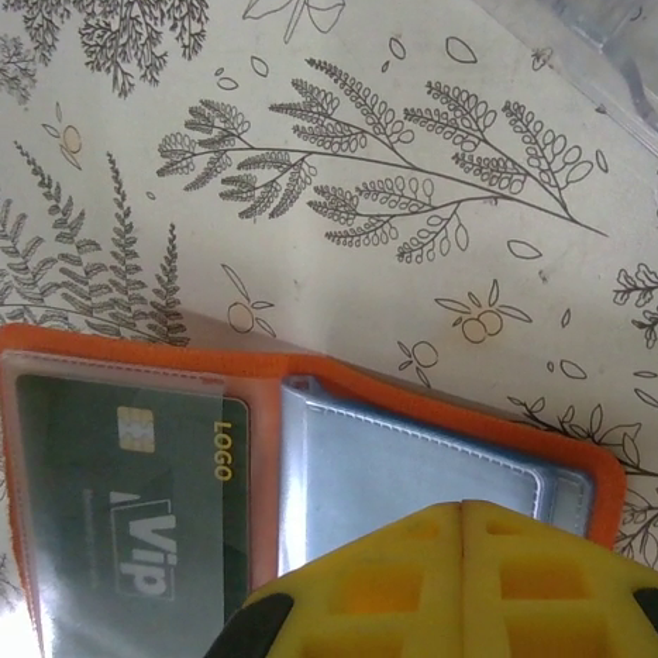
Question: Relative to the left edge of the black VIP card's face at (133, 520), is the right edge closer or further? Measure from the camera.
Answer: Closer

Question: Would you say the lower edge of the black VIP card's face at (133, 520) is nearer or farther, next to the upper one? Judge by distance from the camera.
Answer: Farther

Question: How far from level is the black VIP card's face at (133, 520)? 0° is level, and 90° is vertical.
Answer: 18°

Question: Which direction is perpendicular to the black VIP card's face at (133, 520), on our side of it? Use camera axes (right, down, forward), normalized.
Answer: x=-0.36, y=0.24, z=-0.90

